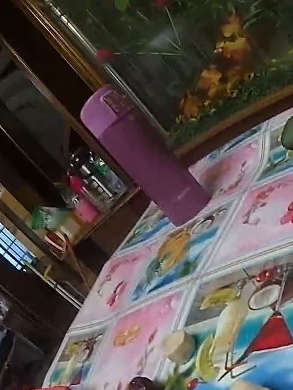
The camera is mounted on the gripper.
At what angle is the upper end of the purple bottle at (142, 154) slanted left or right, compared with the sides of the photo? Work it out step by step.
Ends: upper (92, 94); lower (194, 216)
Result: 40° left
